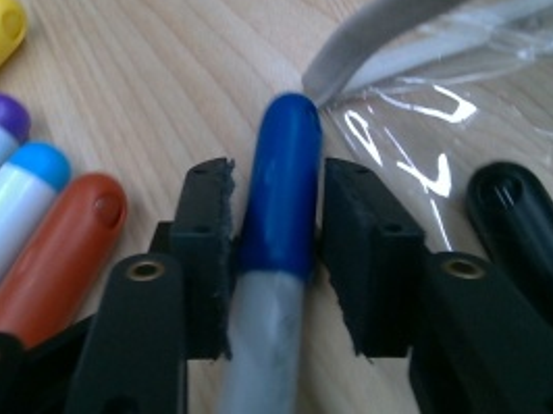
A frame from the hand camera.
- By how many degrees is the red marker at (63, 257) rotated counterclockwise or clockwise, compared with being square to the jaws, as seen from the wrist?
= 33° clockwise
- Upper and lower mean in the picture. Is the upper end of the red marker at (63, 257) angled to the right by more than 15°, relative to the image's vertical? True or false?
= True
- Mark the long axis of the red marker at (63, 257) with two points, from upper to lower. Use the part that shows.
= (114, 180) and (5, 346)
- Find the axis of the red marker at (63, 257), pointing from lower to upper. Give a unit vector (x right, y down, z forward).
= x=0.39, y=-0.84, z=0.38
